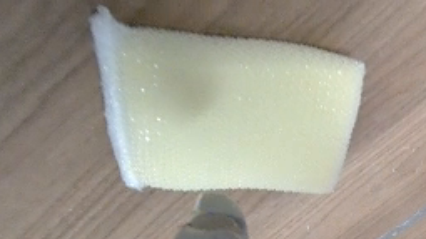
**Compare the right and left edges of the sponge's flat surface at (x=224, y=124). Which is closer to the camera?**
Left

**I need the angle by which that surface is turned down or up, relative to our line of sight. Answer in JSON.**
{"direction": "down", "degrees": 40}

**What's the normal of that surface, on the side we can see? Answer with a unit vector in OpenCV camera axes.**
[0.21, 0.61, -0.76]

